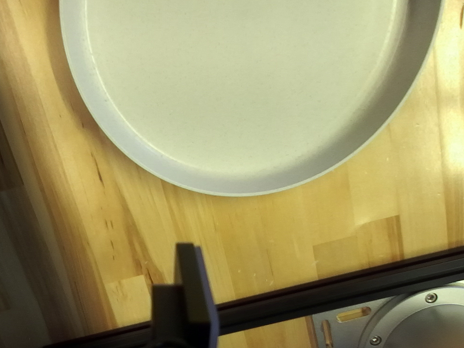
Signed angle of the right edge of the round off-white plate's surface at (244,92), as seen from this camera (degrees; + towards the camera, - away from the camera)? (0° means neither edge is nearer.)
-10
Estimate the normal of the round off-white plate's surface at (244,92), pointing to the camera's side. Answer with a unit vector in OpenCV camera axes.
(0.15, 0.17, -0.97)
